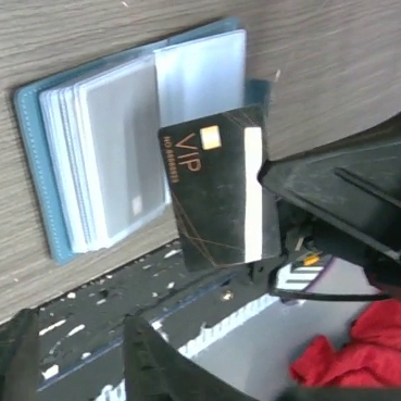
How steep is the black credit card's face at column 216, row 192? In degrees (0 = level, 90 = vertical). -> 46°
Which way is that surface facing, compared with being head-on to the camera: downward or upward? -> downward
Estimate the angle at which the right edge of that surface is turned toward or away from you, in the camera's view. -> 4° away from me
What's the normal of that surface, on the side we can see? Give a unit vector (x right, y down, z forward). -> [0.03, 0.29, -0.96]
